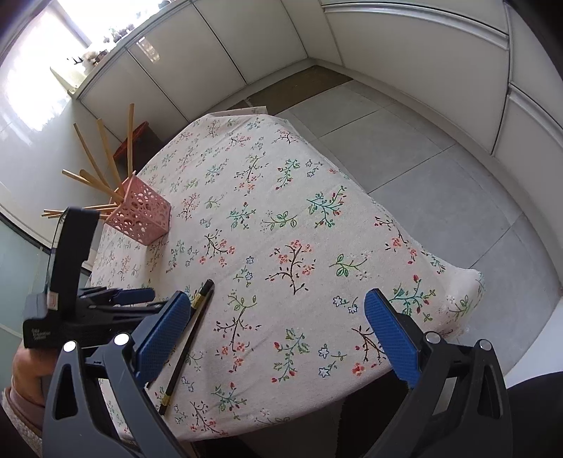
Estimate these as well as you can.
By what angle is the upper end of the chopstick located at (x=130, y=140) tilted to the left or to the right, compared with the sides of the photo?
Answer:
1 deg right.
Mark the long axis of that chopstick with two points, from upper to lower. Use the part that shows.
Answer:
(x=132, y=103) and (x=130, y=177)
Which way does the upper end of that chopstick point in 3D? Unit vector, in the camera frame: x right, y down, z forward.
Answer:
[0.09, -0.93, -0.36]
